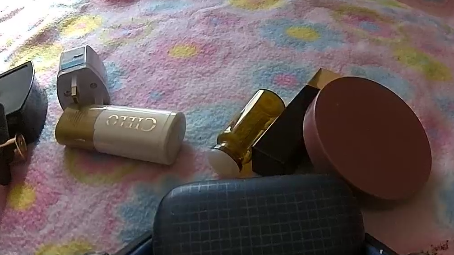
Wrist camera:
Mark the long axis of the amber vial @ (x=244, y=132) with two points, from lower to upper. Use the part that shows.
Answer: (x=216, y=173) and (x=273, y=92)
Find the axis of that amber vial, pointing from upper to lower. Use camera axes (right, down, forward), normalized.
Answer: x=-0.52, y=0.70, z=-0.48
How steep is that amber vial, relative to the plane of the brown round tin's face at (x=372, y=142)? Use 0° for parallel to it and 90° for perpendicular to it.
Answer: 4 degrees
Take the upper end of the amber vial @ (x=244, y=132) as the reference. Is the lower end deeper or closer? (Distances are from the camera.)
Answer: Closer
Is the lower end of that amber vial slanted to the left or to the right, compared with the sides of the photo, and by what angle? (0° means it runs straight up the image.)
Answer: Left by 35 degrees
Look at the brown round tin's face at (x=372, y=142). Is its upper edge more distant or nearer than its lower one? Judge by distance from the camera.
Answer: More distant
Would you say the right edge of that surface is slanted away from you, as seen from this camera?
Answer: Yep
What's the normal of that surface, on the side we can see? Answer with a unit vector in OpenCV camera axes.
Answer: x=0.20, y=-0.52, z=-0.83
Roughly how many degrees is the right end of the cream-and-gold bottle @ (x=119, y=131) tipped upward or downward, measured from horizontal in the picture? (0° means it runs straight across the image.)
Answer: Down by 9 degrees
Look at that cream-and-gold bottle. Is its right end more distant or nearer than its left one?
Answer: Nearer
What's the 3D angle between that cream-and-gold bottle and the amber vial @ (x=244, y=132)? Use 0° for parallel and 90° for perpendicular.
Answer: 75 degrees
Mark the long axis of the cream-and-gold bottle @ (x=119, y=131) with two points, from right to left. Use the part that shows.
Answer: (x=183, y=142) and (x=56, y=121)
